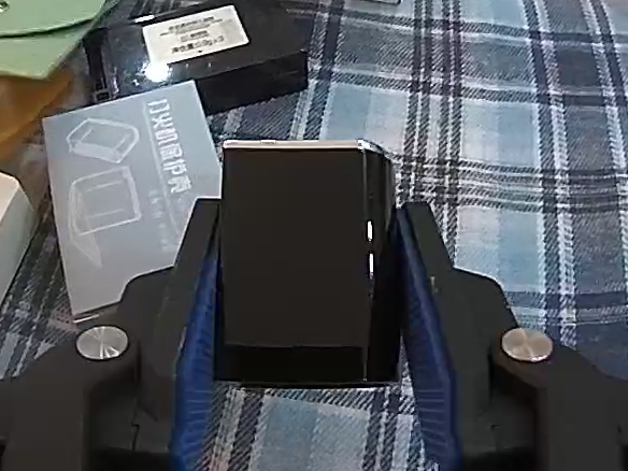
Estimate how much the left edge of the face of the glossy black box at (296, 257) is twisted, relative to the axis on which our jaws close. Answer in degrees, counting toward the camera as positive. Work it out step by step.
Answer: Normal (right, down, forward): x=0.01, y=-0.26, z=-0.97
Line between the fingertips: x=1.00, y=0.00, z=0.02
Result: 0
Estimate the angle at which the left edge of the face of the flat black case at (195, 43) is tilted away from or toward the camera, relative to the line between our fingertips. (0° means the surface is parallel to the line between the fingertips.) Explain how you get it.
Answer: Normal (right, down, forward): x=0.02, y=-0.47, z=-0.88
Line between the fingertips: x=1.00, y=0.00, z=0.02
Result: 0 degrees
